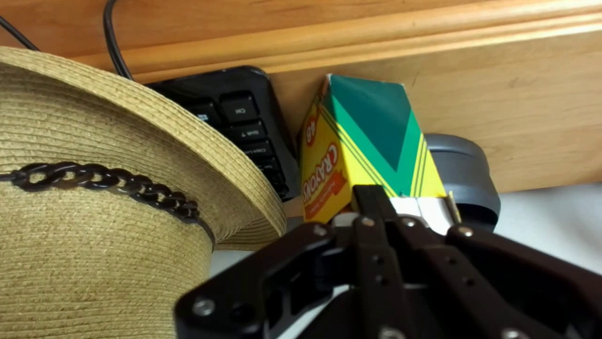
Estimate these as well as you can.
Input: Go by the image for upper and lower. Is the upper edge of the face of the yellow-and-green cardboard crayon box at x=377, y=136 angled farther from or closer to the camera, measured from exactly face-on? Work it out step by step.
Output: Normal (right, down, forward): x=0.26, y=-0.57, z=-0.78
Result: Farther from the camera.
